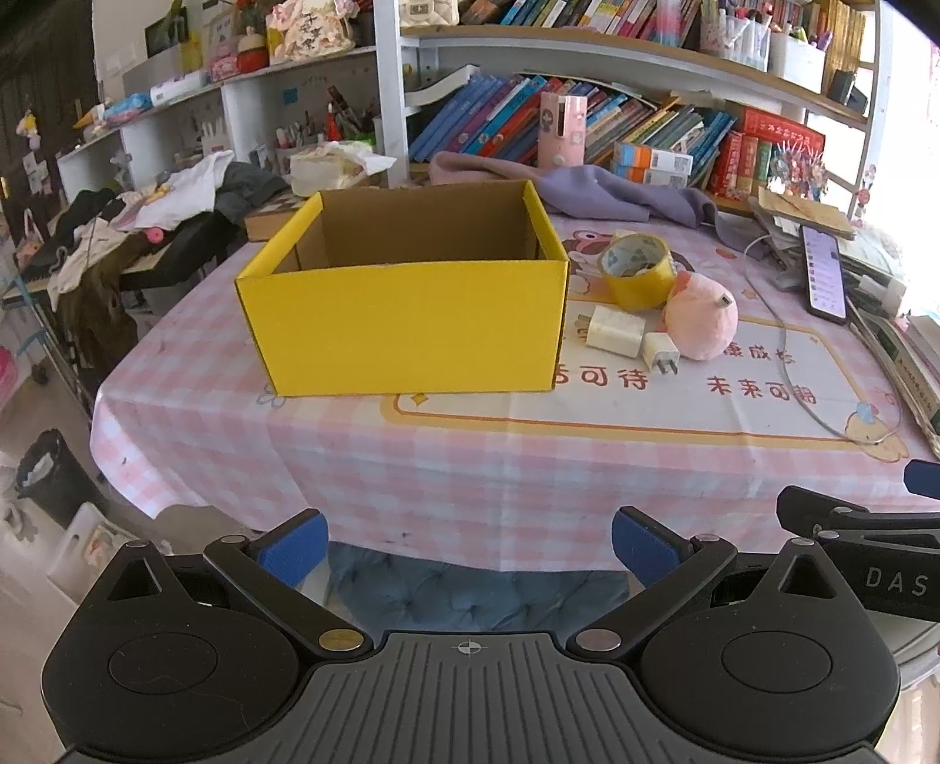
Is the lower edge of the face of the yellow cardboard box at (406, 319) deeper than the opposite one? yes
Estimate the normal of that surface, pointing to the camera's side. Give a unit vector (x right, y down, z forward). (-0.02, 0.67, -0.74)
